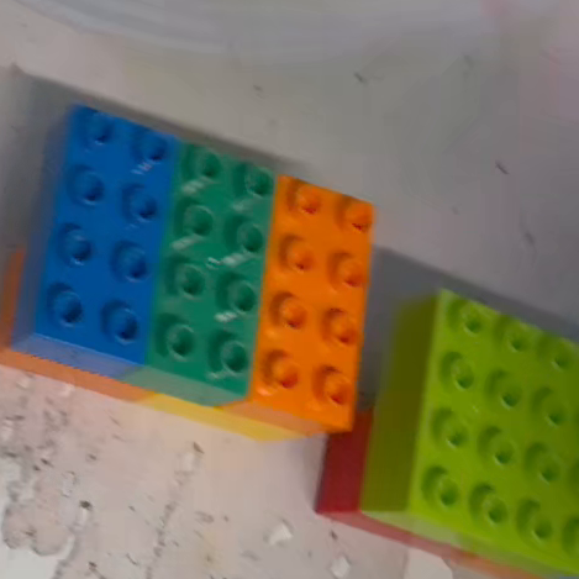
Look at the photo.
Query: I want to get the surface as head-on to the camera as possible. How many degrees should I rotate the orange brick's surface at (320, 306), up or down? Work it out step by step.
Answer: Normal (right, down, forward): x=0.57, y=-0.22, z=-0.79
Result: Turn it 14° down.
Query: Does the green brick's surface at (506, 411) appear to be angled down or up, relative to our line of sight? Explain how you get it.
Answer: Normal (right, down, forward): x=0.56, y=-0.26, z=-0.79
Result: Up.
